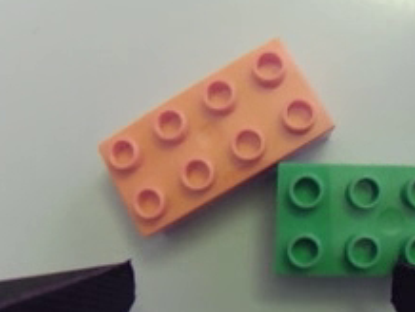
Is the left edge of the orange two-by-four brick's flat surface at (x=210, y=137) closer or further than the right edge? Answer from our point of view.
Further
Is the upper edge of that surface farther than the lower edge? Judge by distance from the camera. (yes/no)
Yes
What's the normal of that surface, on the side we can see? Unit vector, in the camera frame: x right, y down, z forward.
[-0.20, -0.11, -0.97]
